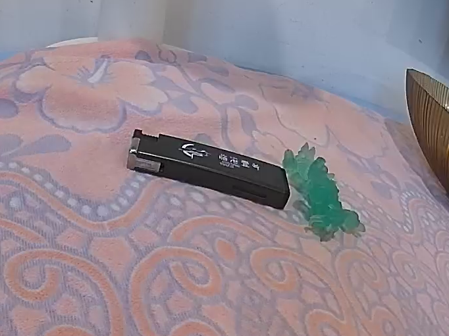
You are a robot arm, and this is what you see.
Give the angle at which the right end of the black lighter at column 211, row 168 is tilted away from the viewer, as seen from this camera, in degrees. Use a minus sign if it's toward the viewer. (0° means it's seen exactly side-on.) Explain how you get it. Ends: right column 290, row 193; left column 130, row 148
Axis, left to right (right, down, forward): [0.96, 0.25, 0.14]
Result: 6
